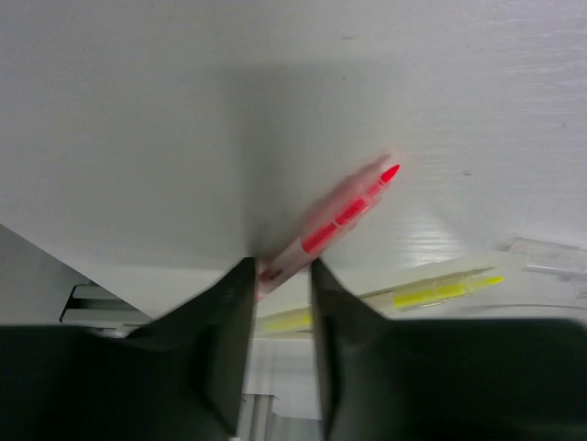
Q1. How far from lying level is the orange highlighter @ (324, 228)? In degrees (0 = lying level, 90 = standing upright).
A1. 5°

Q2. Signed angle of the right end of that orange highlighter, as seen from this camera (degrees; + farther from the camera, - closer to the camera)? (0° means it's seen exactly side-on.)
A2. -47

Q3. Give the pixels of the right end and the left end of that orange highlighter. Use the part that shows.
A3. (394, 160) and (255, 294)

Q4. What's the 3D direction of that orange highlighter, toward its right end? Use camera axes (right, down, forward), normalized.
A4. (0.46, -0.52, -0.72)

